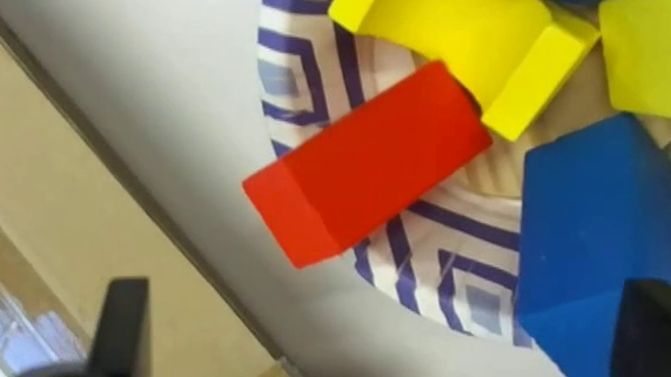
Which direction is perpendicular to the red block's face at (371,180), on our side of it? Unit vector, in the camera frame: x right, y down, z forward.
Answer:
x=0.35, y=-0.26, z=-0.90
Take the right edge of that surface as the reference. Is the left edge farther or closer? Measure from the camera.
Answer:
closer
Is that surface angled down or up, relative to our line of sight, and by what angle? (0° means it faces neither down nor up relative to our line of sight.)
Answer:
up by 17°
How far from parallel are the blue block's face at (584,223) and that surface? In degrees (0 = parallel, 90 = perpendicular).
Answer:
60°
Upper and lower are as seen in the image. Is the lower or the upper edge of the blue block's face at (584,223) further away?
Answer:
upper
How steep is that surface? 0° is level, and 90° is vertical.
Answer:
57°
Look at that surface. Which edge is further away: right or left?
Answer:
left
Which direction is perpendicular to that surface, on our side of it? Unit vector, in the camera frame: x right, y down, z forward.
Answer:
x=-0.53, y=-0.63, z=-0.57
